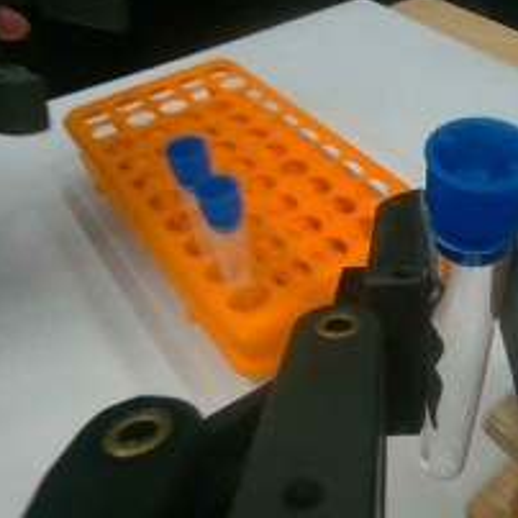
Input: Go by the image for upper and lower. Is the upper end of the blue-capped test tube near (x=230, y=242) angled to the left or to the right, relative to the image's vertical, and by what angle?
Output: Left by 15 degrees.
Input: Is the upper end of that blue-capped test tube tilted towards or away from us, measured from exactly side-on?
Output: Towards.
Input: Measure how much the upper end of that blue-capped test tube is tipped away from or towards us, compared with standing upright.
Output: Towards by 6 degrees.
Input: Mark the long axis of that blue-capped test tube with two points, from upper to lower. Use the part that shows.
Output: (x=212, y=175) and (x=248, y=310)
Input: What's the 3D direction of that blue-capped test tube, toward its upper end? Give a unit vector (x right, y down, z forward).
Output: (-0.13, -0.62, -0.77)
